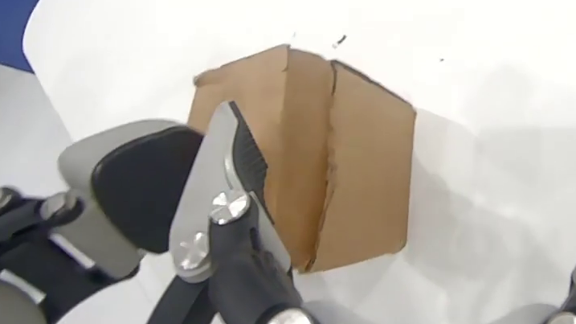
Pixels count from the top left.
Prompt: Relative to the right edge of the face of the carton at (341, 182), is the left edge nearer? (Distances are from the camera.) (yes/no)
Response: yes

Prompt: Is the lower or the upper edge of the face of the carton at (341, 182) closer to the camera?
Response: upper

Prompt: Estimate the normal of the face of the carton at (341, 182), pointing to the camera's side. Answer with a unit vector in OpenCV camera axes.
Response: x=0.65, y=0.08, z=-0.75

